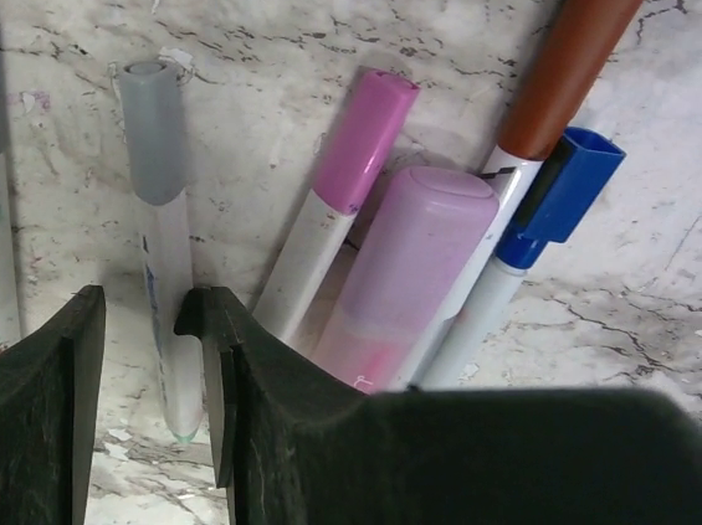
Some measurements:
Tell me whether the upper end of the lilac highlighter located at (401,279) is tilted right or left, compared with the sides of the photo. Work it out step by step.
Ends: upper (450,167); lower (354,387)
Result: Right.
